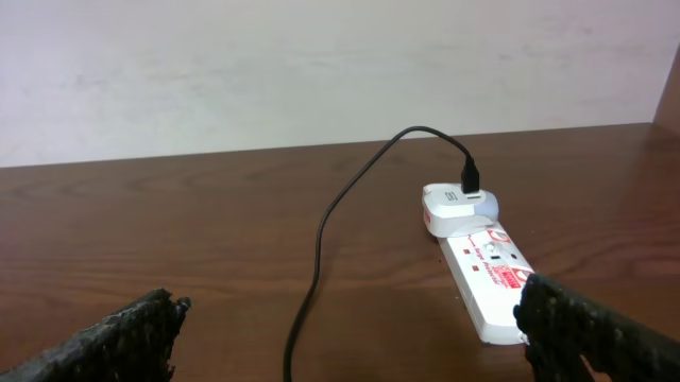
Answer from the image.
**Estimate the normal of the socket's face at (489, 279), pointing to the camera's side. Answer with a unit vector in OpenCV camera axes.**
x=-0.12, y=-0.85, z=-0.51

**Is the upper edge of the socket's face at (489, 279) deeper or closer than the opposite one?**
deeper

